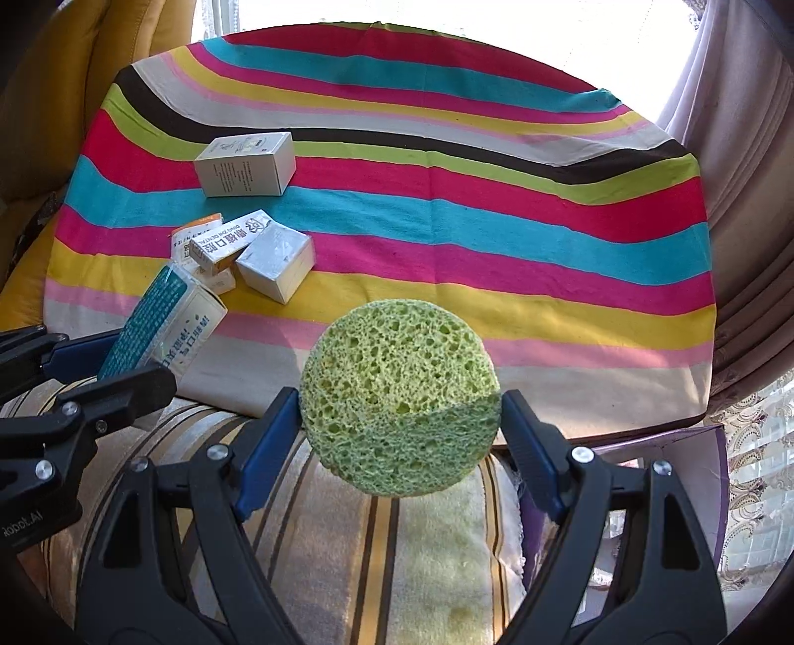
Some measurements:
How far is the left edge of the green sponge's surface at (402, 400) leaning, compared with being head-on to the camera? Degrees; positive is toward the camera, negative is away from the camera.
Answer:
3
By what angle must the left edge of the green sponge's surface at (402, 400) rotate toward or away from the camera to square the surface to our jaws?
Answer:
Turn it away from the camera by 2°
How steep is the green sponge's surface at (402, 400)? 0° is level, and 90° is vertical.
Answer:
11°
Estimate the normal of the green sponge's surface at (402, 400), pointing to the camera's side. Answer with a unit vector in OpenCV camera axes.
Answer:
(0.03, -0.33, -0.94)
